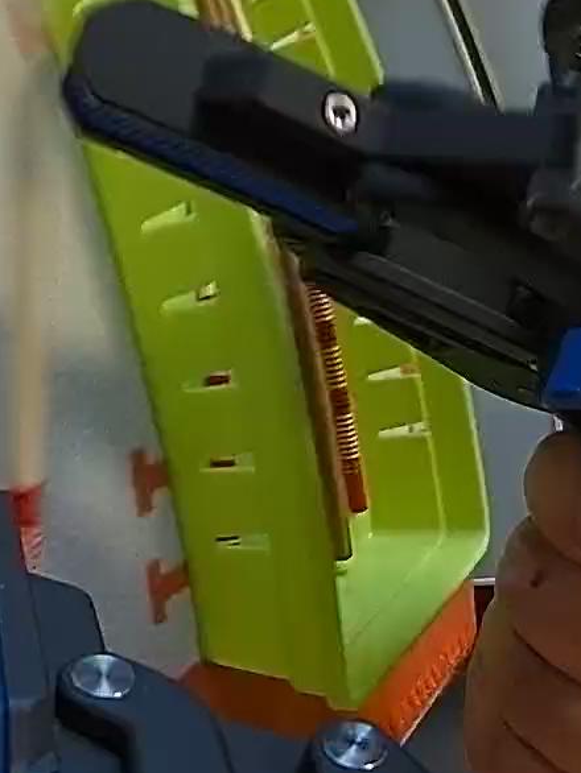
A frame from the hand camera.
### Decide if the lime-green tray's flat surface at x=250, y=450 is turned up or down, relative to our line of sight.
down

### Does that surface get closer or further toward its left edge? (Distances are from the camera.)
further

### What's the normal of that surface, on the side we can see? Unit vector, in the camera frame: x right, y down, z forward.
(-0.55, 0.22, -0.81)

